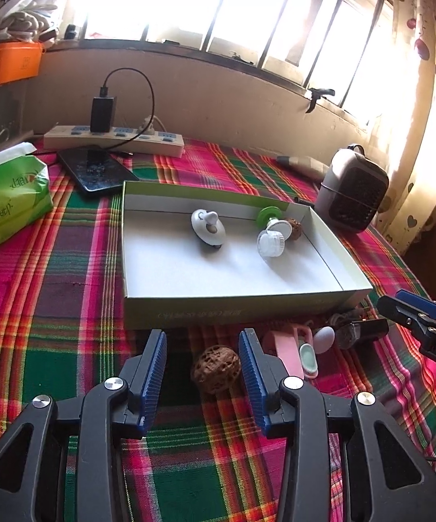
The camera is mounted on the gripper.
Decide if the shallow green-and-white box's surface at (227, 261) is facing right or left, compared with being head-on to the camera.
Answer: right
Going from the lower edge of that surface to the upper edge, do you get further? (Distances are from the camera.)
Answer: yep
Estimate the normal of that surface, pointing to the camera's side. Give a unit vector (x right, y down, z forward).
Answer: (0.30, -0.70, -0.65)
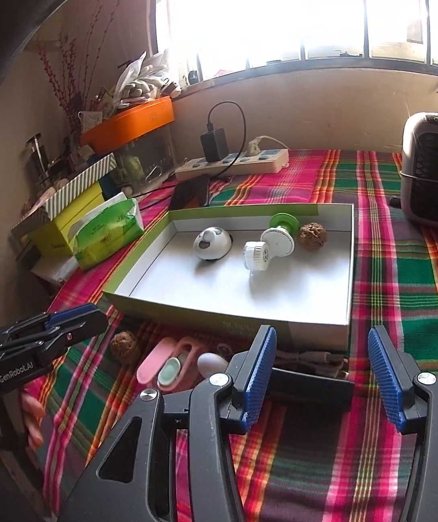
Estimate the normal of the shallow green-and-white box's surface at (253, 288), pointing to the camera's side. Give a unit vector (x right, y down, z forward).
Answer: (-0.33, -0.73, -0.60)
